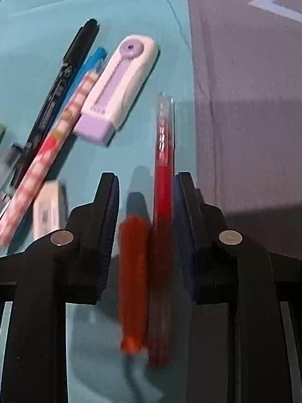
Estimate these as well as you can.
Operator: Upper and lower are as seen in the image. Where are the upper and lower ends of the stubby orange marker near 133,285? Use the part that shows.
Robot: 134,215 and 133,354
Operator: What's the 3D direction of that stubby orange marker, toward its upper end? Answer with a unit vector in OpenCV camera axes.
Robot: [0.00, -0.96, 0.27]
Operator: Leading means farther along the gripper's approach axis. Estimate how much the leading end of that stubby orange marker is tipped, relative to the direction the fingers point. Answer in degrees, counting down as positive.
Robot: -41
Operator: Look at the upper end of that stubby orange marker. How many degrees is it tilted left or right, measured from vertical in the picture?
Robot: 1 deg right
